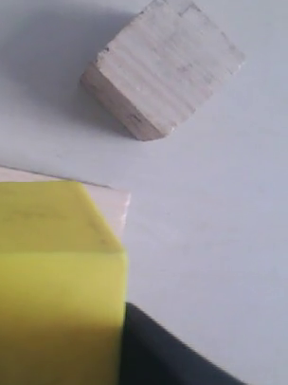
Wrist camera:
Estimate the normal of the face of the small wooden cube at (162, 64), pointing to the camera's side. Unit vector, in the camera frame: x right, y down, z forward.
[0.21, 0.02, -0.98]
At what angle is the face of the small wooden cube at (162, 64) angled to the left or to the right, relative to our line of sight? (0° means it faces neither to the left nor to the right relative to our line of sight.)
Right by 14 degrees
